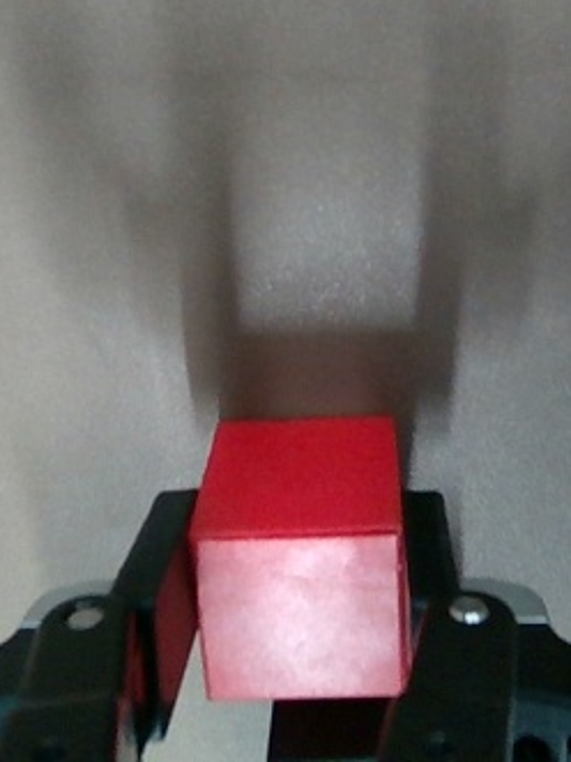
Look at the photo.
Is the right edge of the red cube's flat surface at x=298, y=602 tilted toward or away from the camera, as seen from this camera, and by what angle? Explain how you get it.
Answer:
Normal (right, down, forward): [-0.12, 0.42, -0.90]
Result: toward by 7 degrees
